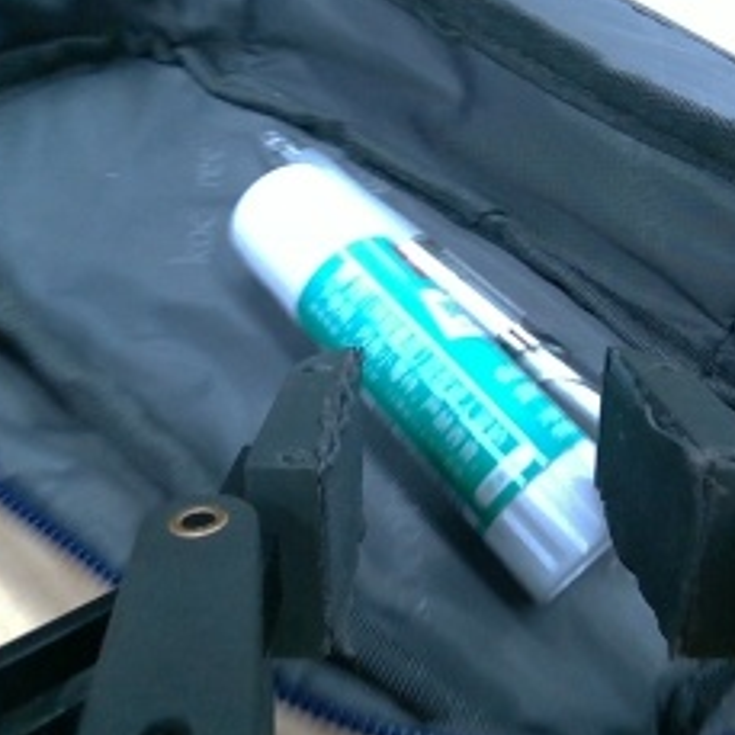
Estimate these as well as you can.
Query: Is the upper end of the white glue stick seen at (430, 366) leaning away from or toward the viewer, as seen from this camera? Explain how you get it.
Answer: Ends: upper (266, 174); lower (595, 560)
Axis, lower to upper (right, down, forward): [-0.58, -0.72, 0.39]
Result: away from the viewer
